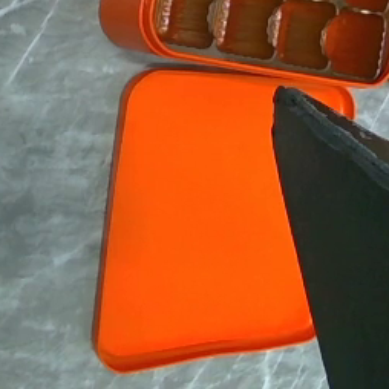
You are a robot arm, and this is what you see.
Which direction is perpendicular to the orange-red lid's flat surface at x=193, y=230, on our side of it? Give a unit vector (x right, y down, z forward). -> x=0.53, y=0.29, z=-0.79
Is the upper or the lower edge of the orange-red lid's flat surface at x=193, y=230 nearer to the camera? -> Upper.
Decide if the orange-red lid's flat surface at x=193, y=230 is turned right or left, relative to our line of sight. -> Right.
